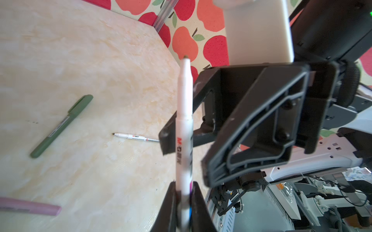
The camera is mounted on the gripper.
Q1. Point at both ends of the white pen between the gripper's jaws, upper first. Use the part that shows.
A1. (185,56) and (183,231)

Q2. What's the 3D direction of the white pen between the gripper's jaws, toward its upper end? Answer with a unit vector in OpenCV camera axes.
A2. [0.01, -0.98, -0.18]

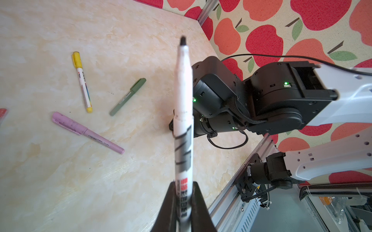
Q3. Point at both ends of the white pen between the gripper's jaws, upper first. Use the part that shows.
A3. (183,36) and (184,231)

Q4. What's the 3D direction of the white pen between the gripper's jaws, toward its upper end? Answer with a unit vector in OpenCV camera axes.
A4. [0.00, -0.96, -0.29]

